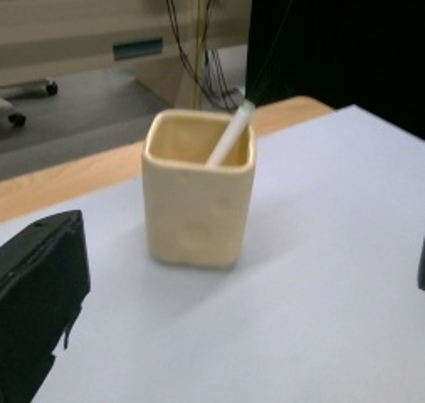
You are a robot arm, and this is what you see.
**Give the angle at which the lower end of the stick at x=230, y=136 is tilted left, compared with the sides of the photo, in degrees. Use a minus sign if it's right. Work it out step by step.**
Ends: lower x=210, y=168; upper x=251, y=103
Result: 32

